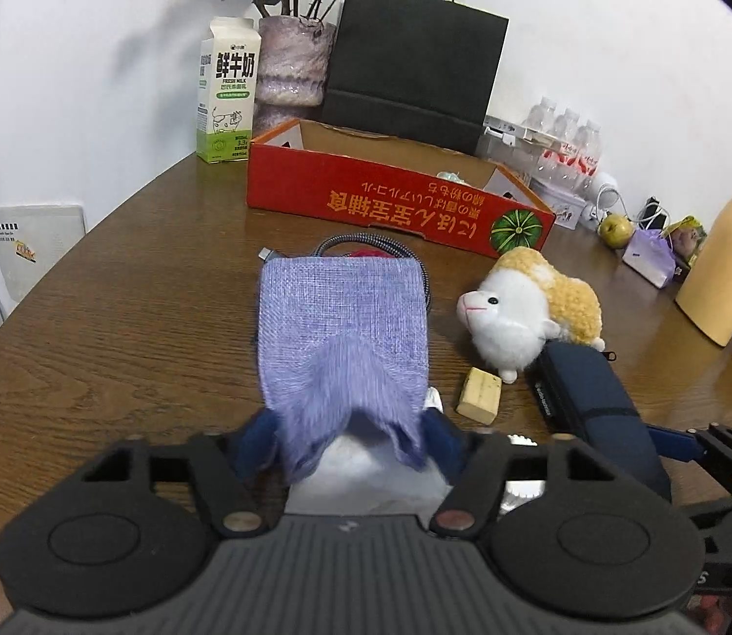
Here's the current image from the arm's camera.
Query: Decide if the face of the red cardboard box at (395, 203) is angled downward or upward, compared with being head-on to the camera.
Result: downward
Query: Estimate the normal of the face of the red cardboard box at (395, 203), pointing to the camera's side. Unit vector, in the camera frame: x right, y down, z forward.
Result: x=-0.05, y=0.64, z=-0.77
